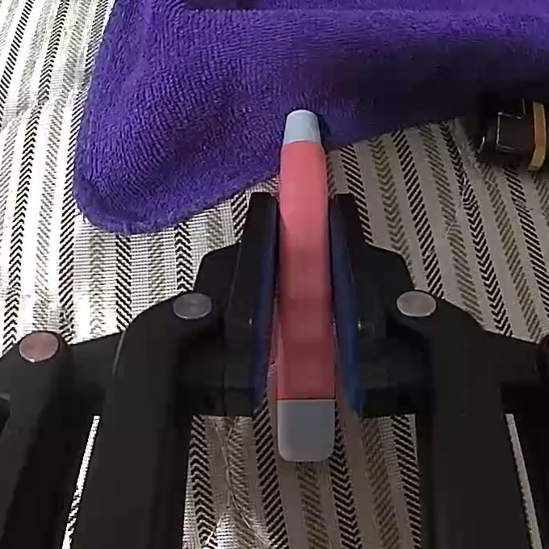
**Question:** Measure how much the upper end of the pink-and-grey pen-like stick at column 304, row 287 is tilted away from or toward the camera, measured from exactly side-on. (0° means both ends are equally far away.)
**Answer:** Away by 14 degrees.

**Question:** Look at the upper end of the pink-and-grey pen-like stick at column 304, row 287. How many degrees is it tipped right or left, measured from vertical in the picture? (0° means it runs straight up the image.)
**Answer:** 0 degrees.

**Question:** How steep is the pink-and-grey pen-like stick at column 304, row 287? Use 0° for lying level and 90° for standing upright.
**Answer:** 2 degrees.

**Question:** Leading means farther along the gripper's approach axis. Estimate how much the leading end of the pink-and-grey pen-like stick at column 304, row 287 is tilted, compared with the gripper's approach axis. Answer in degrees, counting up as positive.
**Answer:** 39

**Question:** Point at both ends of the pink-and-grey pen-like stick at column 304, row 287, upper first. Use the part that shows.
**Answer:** column 303, row 110 and column 304, row 461

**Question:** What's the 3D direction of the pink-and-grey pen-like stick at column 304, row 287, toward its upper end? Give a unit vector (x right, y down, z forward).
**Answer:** (0.02, -0.97, 0.24)

